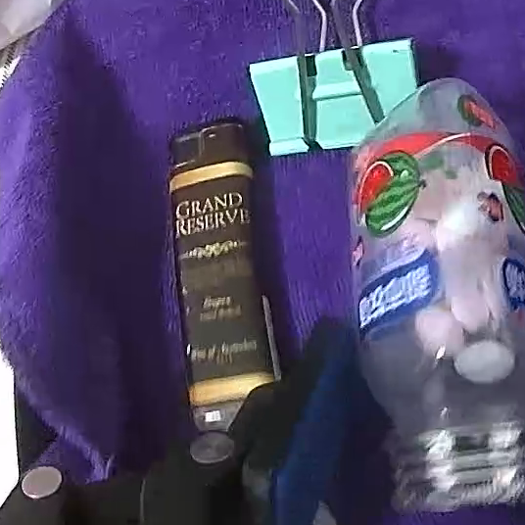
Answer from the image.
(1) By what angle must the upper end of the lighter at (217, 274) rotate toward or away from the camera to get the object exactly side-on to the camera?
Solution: Turn it toward the camera by 24 deg.
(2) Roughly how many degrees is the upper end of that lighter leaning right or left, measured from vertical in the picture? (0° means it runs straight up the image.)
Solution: Left by 6 deg.
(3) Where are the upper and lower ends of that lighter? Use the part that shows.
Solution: (206, 120) and (240, 427)
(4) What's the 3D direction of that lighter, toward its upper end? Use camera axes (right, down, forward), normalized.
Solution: x=-0.12, y=-0.91, z=0.40
